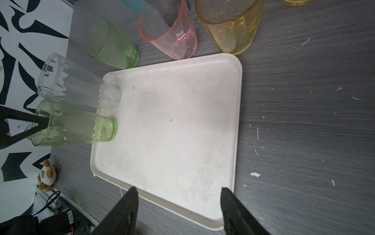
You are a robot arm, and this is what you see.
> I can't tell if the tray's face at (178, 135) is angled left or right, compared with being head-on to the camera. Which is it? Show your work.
Normal (right, down, forward): [-0.42, -0.11, -0.90]
Result: left
